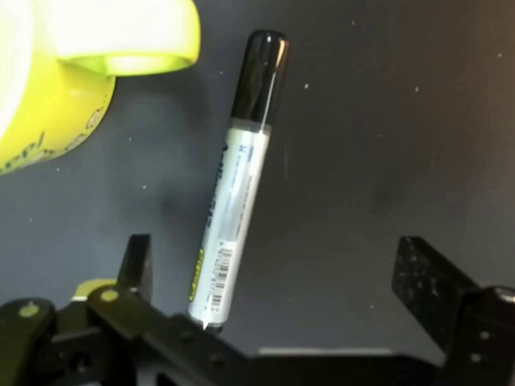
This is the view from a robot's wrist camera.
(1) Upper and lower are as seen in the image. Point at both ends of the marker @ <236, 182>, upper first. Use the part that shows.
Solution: <271, 31> and <202, 328>
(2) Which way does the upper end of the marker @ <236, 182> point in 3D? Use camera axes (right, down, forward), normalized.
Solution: (0.23, -0.97, -0.12)
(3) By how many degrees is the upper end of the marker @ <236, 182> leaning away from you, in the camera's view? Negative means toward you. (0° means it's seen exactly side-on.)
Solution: -7
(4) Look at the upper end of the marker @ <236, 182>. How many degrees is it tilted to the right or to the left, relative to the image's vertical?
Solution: to the right by 13 degrees
